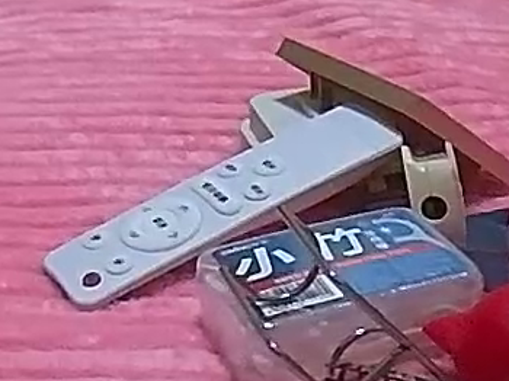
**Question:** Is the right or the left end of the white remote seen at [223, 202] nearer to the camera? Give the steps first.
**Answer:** Ends: left [54, 287]; right [393, 122]
Axis, right to left (right, down, forward): x=-0.84, y=0.41, z=-0.35
Result: Left.

